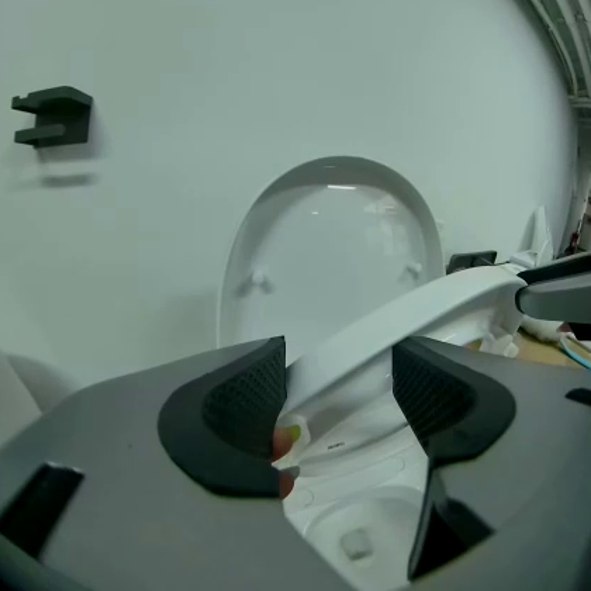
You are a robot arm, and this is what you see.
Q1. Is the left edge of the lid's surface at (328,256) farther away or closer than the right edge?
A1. closer

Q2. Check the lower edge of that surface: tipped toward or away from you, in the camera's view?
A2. away

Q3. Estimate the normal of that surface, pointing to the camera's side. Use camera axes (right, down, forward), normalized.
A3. x=0.20, y=0.35, z=-0.92

